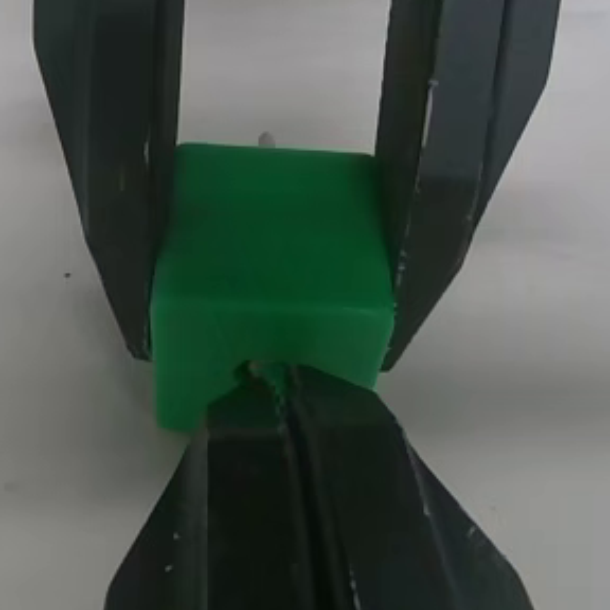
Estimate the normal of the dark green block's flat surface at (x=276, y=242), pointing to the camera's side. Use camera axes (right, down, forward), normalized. x=0.12, y=-0.63, z=-0.77
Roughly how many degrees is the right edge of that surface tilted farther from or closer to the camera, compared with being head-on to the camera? 7° farther
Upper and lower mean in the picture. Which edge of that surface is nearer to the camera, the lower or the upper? lower
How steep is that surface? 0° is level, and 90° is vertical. 4°
